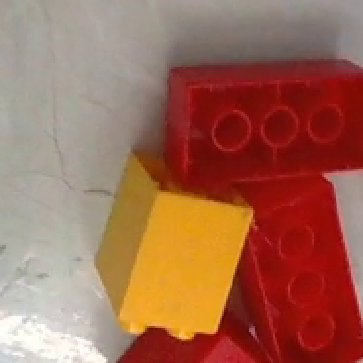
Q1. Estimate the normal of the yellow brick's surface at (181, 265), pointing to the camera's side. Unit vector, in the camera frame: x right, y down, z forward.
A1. (0.29, 0.38, -0.88)

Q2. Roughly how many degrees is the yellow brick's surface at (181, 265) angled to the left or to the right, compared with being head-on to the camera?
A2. 19° to the right

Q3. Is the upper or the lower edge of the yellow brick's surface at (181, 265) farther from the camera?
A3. the lower edge

